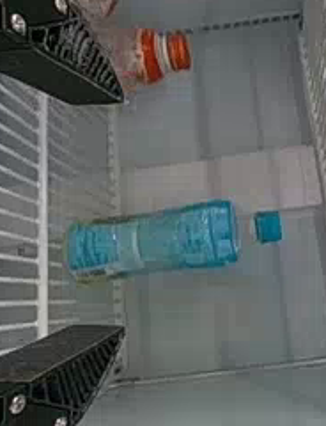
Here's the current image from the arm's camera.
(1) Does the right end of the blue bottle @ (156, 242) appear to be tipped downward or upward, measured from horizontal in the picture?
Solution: Upward.
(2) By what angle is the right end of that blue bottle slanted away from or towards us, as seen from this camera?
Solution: Towards us by 17 deg.
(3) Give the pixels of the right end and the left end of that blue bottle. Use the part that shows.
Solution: (237, 230) and (66, 255)
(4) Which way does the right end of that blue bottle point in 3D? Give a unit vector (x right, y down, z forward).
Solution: x=0.95, y=-0.15, z=-0.26
